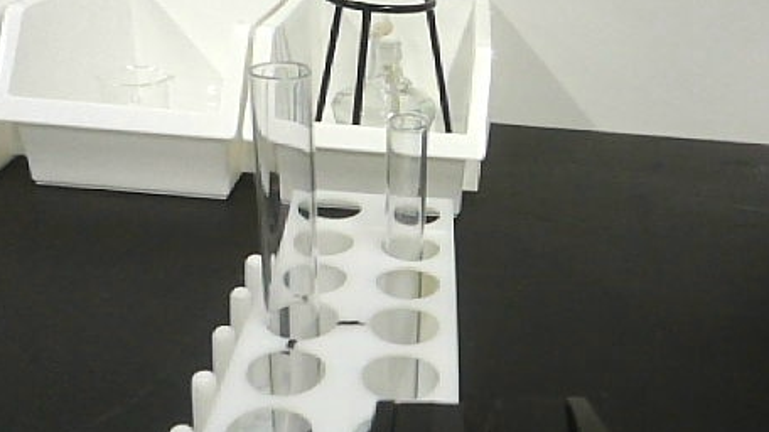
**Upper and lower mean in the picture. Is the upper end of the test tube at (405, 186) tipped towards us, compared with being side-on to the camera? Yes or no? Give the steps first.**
Ends: upper (405, 112); lower (404, 260)
Axis, lower to upper (right, down, forward): [-0.01, -0.80, -0.59]
Result: yes

